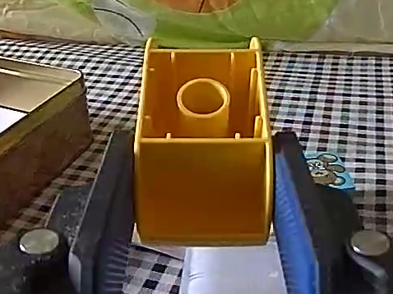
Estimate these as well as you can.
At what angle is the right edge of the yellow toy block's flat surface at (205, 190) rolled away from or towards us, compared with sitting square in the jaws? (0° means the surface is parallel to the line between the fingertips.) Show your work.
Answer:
Normal (right, down, forward): [0.06, 0.39, -0.92]
Line between the fingertips: [1.00, 0.00, 0.00]
Result: Away by 4 degrees
